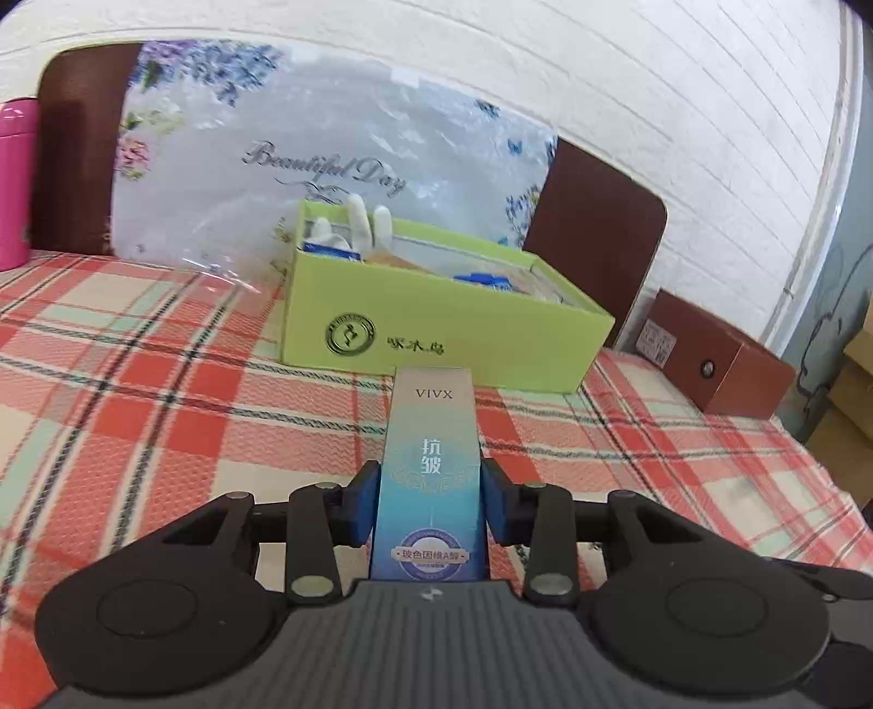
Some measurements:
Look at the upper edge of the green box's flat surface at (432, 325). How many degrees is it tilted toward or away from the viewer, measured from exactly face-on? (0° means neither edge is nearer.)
31 deg toward the viewer
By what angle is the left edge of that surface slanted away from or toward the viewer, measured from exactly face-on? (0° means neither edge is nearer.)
17 deg toward the viewer
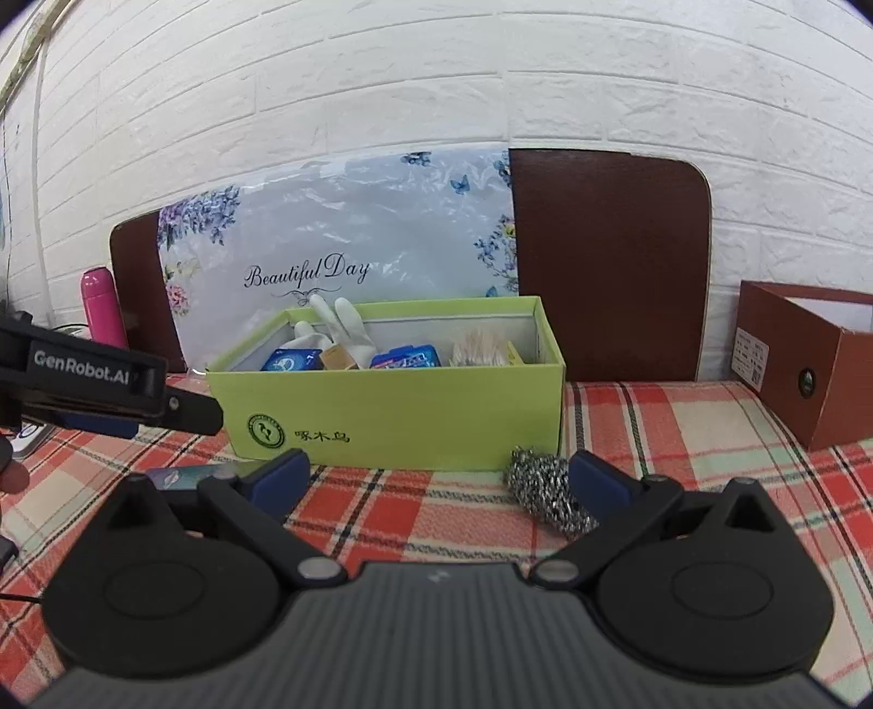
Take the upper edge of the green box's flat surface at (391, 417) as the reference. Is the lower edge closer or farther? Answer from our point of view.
farther
